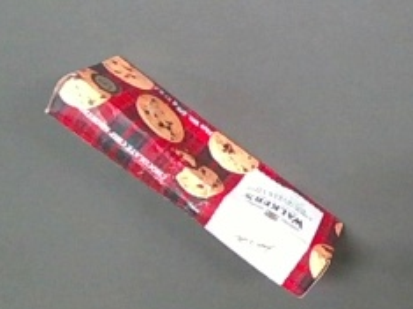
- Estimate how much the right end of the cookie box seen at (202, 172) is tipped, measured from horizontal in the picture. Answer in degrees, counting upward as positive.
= -38
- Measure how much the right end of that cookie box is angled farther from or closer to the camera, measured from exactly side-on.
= 6° closer
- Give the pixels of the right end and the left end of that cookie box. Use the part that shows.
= (327, 268) and (70, 68)
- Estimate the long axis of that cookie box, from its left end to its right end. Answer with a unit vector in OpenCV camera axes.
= (0.78, 0.62, -0.10)
